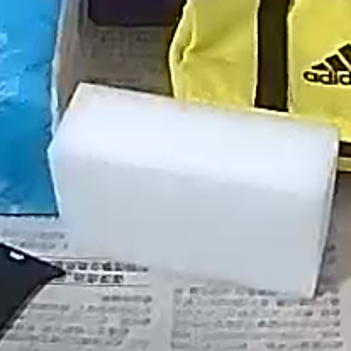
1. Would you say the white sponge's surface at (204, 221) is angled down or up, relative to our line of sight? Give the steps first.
Normal (right, down, forward): [-0.24, 0.71, -0.67]
Result: Down.
